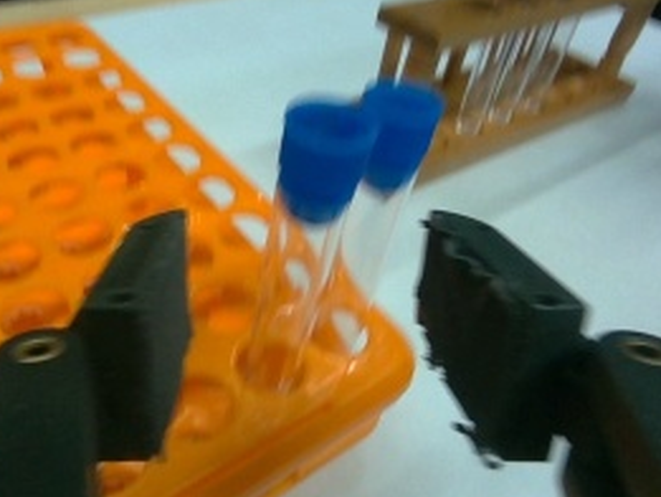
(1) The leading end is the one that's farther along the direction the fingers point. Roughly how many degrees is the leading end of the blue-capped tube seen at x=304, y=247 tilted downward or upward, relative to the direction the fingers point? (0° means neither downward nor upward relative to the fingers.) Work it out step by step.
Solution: Ends: lower x=278, y=394; upper x=330, y=99
Axis, upper to lower (right, down, forward): (-0.15, 0.69, 0.70)
Fingers: (-0.13, -0.32, 0.94)
Result: 63° down
